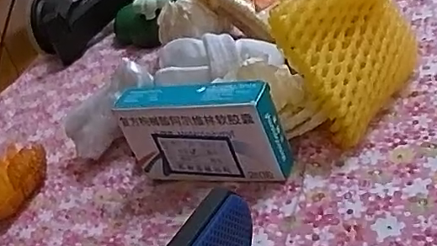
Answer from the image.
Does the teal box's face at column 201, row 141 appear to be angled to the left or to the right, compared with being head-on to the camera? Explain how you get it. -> Normal (right, down, forward): (-0.37, 0.62, -0.69)
Result: Left
